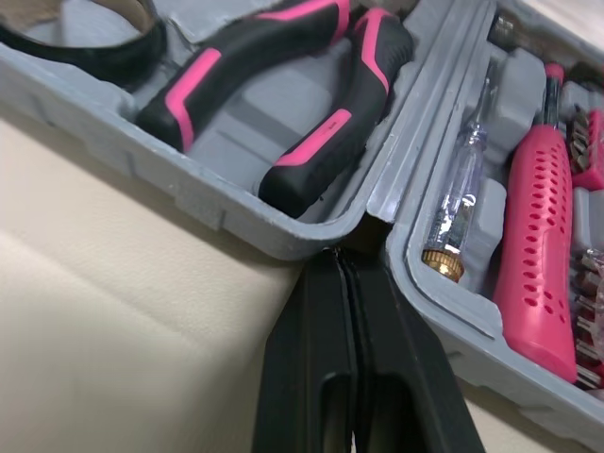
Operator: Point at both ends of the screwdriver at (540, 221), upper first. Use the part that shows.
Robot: (551, 64) and (529, 373)
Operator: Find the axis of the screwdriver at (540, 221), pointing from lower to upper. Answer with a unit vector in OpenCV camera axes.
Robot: (0.43, -0.68, 0.60)
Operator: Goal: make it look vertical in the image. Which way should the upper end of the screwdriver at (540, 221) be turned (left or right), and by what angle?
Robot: Turn it 4° left.
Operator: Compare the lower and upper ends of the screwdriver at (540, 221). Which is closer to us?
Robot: Lower.
